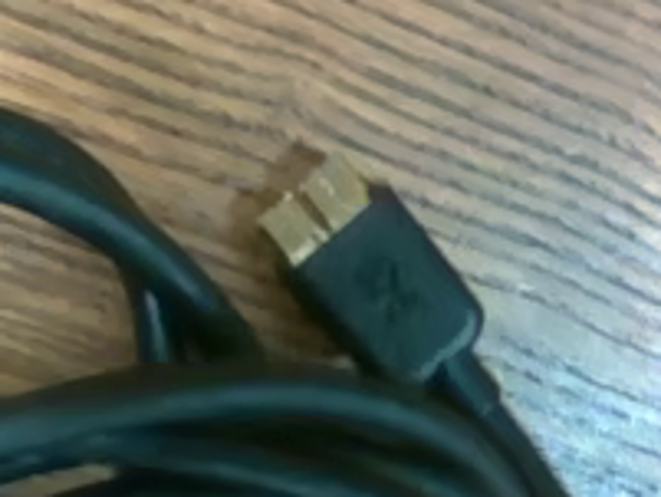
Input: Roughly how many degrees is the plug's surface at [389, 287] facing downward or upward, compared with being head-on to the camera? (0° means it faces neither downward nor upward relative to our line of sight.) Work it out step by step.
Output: Normal (right, down, forward): x=0.20, y=0.01, z=-0.98
Result: down by 2 deg
